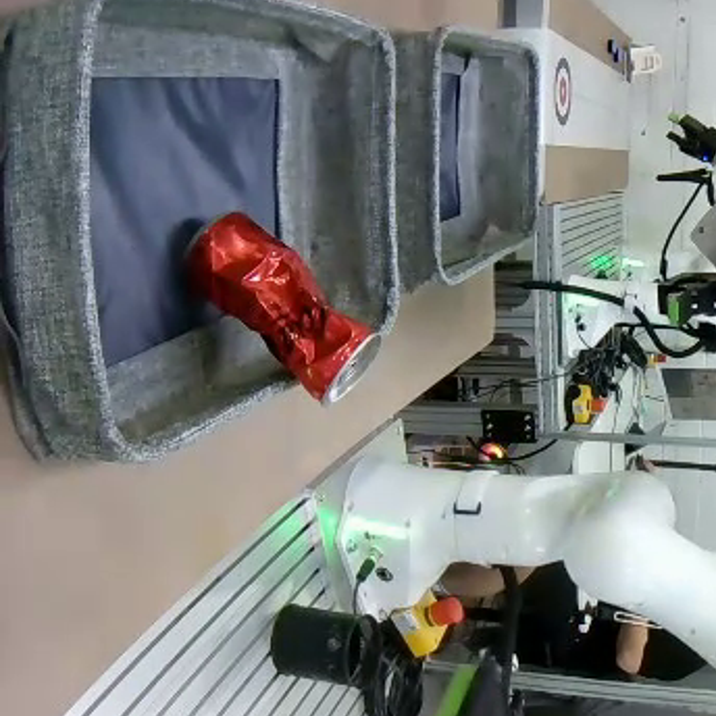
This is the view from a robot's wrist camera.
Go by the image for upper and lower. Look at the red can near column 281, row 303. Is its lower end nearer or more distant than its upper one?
Nearer

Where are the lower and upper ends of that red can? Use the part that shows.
column 358, row 380 and column 205, row 225

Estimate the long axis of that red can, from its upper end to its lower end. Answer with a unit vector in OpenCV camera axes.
x=0.71, y=0.67, z=-0.22

